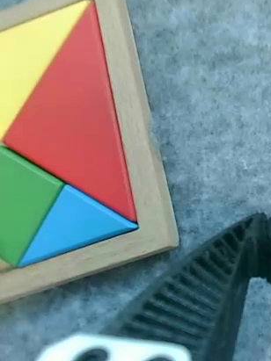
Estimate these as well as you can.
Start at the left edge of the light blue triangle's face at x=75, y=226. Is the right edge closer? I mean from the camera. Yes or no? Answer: Yes.
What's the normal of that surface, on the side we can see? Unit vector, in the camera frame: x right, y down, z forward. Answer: x=-0.48, y=-0.12, z=-0.87
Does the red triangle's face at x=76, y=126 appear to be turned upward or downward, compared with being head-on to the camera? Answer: Up.
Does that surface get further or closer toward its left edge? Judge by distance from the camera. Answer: Further.
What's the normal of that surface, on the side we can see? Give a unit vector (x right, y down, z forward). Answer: x=-0.48, y=-0.16, z=-0.86
